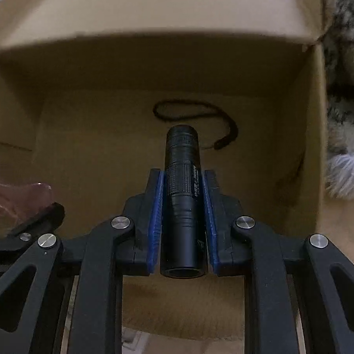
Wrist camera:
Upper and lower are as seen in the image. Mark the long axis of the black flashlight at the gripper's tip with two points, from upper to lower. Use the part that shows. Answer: column 181, row 124 and column 184, row 278
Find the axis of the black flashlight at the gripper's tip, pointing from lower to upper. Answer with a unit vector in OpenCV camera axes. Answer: [0.00, -0.83, 0.56]
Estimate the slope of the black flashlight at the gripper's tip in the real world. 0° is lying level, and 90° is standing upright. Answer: 16 deg
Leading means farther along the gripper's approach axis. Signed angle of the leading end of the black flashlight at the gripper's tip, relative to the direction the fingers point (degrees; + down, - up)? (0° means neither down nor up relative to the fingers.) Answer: -27
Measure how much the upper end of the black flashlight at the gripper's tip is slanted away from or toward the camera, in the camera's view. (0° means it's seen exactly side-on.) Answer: away from the camera by 32 deg
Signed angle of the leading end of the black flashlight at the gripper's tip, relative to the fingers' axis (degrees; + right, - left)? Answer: -1
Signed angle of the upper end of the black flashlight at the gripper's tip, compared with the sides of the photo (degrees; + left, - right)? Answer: 1
